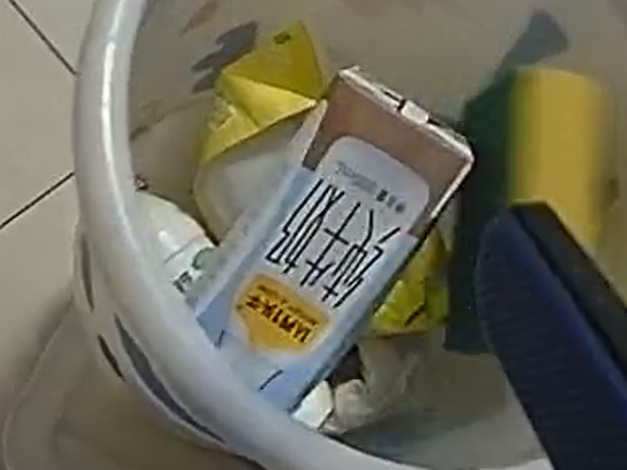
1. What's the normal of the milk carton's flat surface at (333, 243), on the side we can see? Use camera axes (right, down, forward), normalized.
x=-0.09, y=0.26, z=-0.96
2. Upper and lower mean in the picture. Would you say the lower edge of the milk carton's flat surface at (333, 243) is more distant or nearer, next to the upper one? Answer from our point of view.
More distant.
